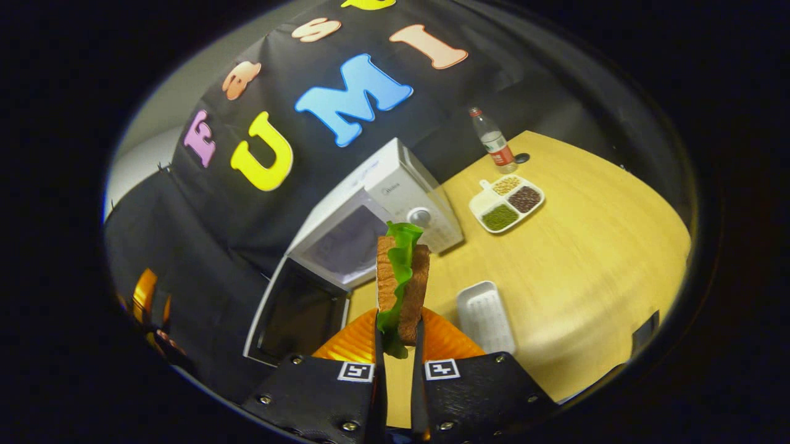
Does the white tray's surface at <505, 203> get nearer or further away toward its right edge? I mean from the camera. Nearer
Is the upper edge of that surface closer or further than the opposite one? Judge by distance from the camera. Further
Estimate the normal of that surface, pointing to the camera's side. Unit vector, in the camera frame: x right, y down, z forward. (-0.67, -0.55, -0.49)
